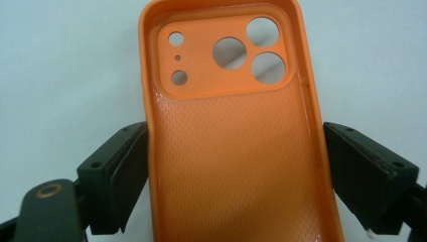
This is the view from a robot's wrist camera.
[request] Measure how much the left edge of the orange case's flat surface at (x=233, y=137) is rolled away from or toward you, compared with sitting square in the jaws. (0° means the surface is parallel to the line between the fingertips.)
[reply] 0 degrees
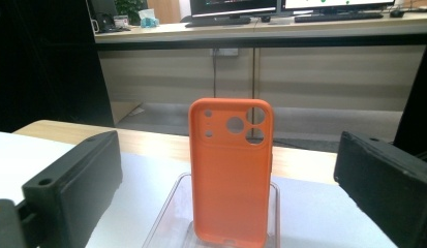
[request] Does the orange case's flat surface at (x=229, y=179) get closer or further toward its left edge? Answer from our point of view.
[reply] further
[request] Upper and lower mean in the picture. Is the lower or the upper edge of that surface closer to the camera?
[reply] upper
